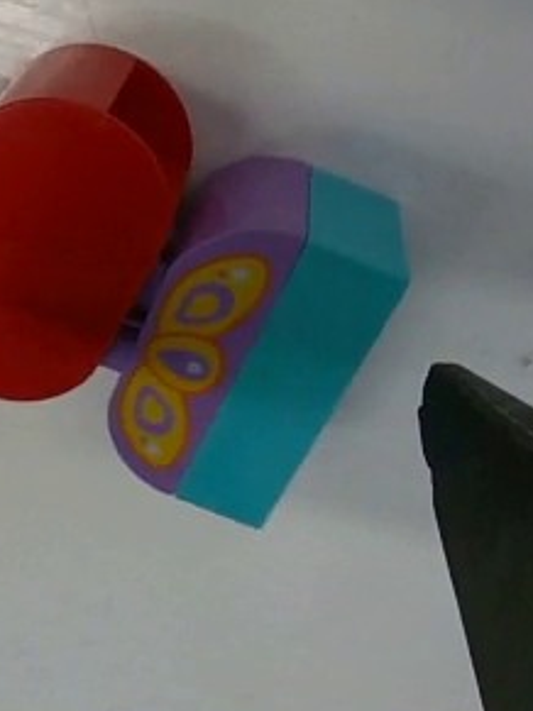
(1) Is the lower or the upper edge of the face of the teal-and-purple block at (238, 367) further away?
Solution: lower
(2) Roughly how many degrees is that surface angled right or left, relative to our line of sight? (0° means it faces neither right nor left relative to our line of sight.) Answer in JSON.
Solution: {"direction": "left", "degrees": 4}
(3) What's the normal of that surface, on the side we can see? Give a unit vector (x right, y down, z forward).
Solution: [-0.03, 0.56, -0.83]
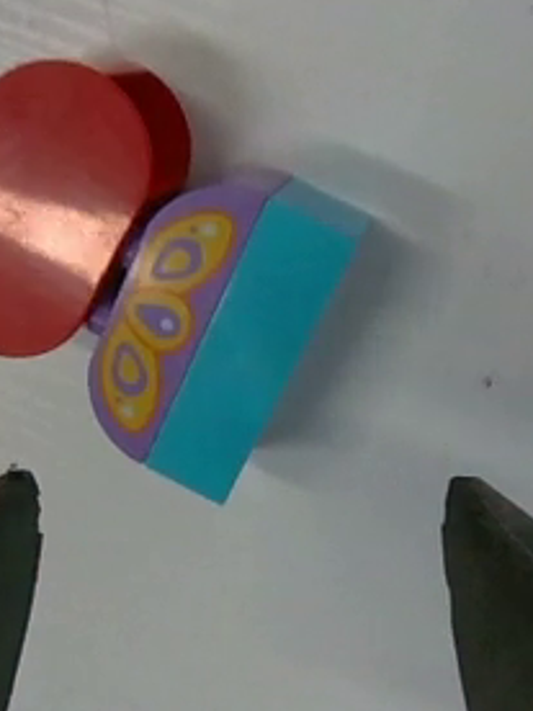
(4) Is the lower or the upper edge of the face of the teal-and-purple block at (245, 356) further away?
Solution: lower
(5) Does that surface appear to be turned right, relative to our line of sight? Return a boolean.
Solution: false
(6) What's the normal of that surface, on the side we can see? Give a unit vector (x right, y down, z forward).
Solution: [-0.13, 0.31, -0.94]
